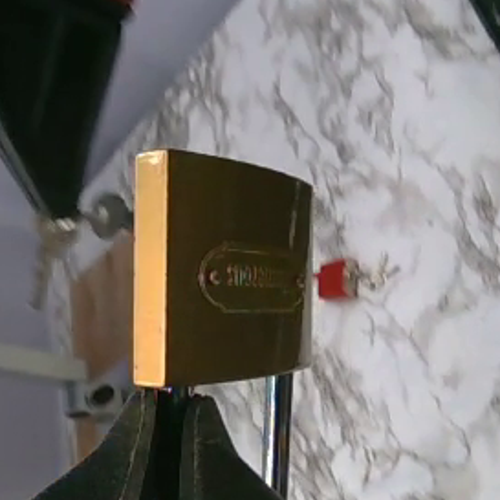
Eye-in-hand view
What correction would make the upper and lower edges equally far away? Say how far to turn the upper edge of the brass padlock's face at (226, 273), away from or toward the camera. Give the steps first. Normal (right, down, forward): x=0.73, y=-0.05, z=-0.68
Result: turn it 2 degrees toward the camera
